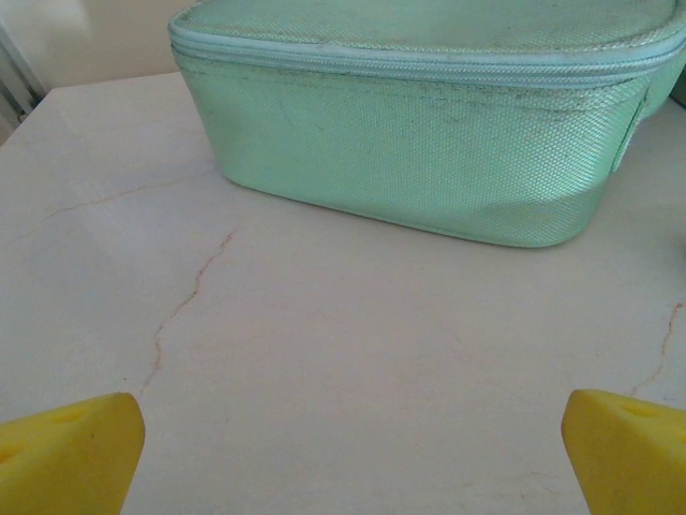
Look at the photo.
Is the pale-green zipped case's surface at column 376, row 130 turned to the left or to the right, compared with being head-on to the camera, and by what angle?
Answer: 23° left.
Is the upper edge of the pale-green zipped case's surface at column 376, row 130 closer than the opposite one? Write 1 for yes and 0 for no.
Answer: 1
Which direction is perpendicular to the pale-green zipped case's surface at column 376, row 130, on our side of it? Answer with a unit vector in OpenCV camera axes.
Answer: x=-0.40, y=0.69, z=-0.61
